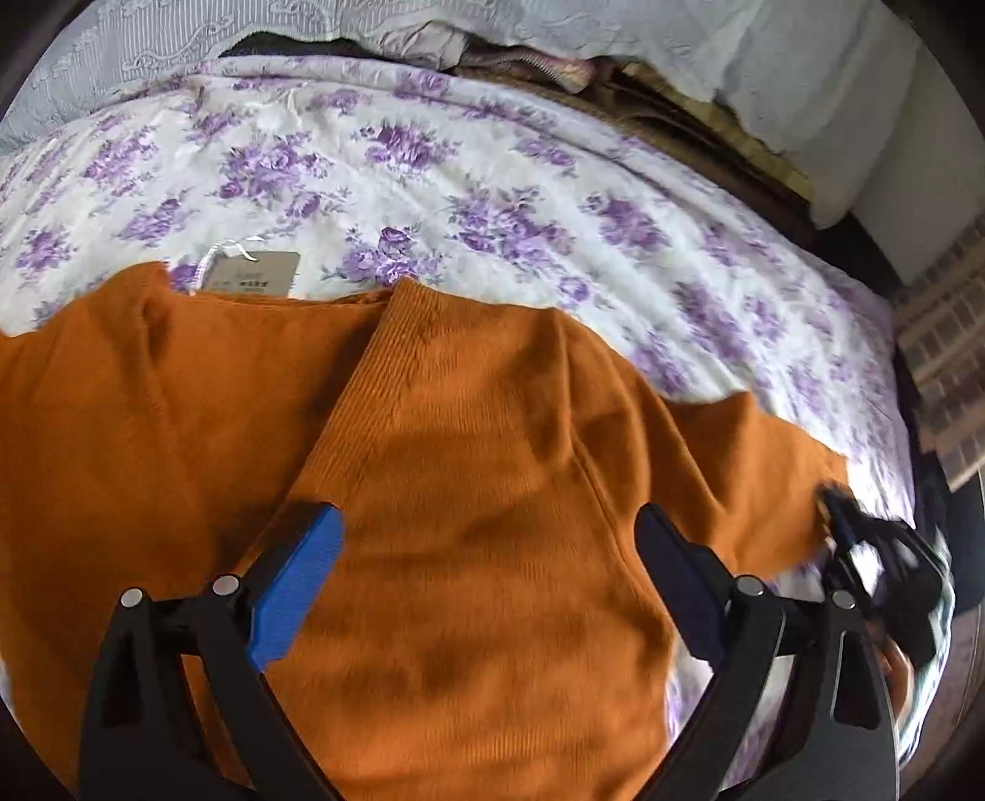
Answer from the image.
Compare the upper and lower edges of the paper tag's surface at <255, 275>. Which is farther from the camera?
upper

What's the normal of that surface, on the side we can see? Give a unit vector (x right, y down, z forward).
[0.30, -0.43, -0.85]

